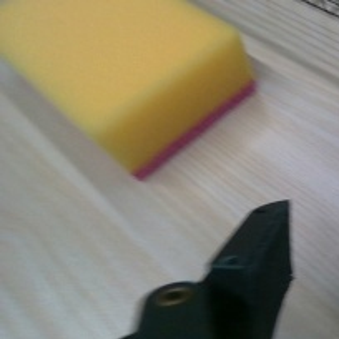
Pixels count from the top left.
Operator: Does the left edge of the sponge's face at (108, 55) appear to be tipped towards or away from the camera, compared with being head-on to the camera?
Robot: away from the camera
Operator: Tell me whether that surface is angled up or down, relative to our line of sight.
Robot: up
